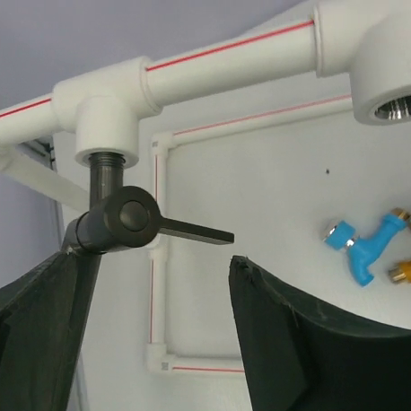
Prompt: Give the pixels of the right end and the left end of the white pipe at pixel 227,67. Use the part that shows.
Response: 315,45 and 148,87

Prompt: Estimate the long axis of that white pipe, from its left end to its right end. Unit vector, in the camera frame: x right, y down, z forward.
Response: (0.96, -0.11, -0.25)

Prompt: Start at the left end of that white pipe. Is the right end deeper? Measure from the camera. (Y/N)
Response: N

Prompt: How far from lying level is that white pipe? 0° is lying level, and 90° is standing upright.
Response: 2 degrees.

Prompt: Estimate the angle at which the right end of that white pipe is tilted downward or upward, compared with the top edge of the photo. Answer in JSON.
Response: {"direction": "up", "degrees": 14}

